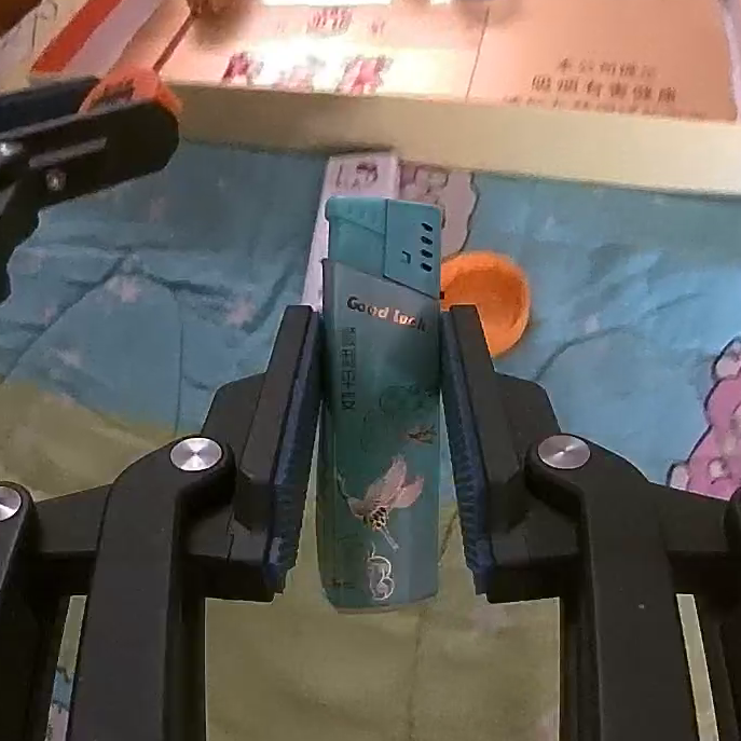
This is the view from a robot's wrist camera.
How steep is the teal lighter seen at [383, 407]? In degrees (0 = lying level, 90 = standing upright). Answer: 20 deg
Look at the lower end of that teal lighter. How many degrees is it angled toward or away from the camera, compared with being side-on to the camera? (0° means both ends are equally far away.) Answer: toward by 1 deg
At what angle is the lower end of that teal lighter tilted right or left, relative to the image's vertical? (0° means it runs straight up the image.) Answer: left by 2 deg
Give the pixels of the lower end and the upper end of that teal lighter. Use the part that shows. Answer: [377, 611] and [388, 199]
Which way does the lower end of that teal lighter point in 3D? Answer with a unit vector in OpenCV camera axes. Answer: [-0.03, 1.00, -0.06]
